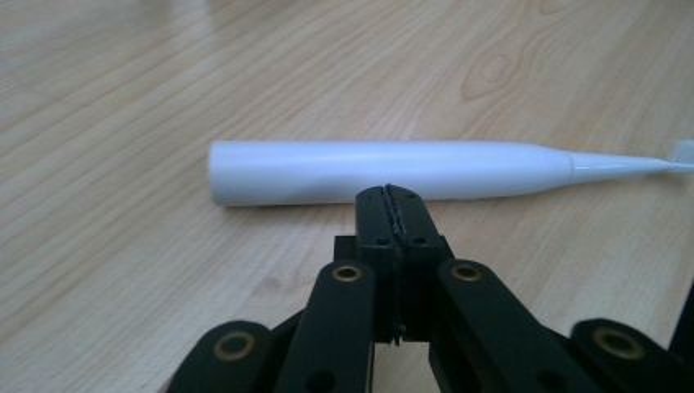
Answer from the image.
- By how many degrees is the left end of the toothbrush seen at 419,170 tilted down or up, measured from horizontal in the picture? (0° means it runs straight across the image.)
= 1 degree down
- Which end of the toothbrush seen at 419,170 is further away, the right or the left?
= the right end
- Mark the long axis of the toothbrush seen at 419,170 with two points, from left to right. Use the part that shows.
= 208,174 and 693,165
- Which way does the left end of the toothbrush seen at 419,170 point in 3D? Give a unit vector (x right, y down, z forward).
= [-0.99, 0.03, -0.17]
